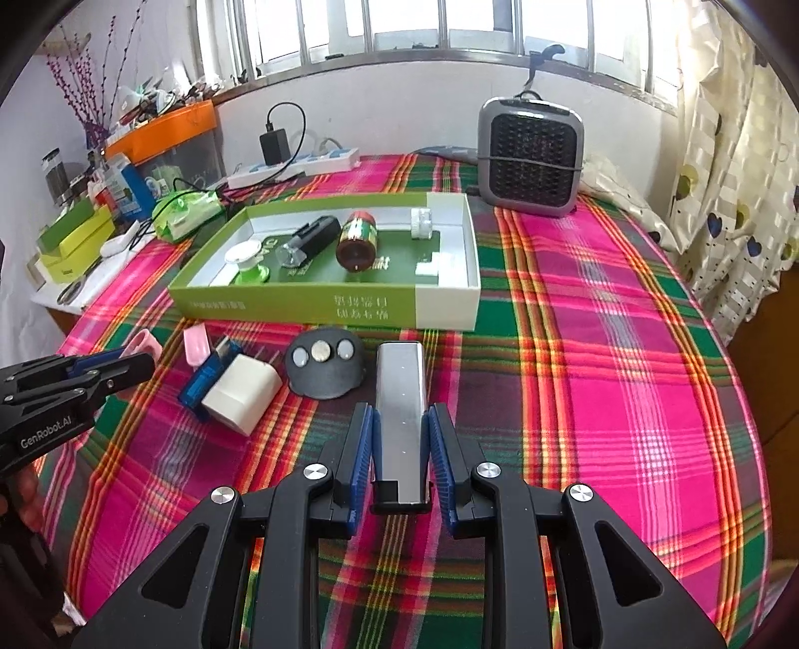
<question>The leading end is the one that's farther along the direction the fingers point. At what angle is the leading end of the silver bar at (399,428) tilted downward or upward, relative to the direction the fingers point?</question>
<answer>upward by 41 degrees</answer>
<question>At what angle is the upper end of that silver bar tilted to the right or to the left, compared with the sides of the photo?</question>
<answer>to the left by 2 degrees</answer>
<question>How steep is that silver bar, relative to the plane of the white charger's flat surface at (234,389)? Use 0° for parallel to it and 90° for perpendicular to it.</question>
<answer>10 degrees</answer>
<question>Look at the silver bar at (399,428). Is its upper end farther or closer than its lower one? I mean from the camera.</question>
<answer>farther</answer>
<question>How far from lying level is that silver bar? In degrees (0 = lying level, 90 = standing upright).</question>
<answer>9 degrees</answer>
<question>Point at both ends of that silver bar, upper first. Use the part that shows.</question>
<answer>(397,342) and (402,513)</answer>
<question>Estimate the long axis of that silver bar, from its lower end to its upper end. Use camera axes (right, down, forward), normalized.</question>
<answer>(-0.03, -0.81, 0.59)</answer>
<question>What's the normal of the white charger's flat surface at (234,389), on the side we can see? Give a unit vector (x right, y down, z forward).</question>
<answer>(-0.06, -0.72, -0.69)</answer>
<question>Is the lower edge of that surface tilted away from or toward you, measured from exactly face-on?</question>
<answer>toward me</answer>
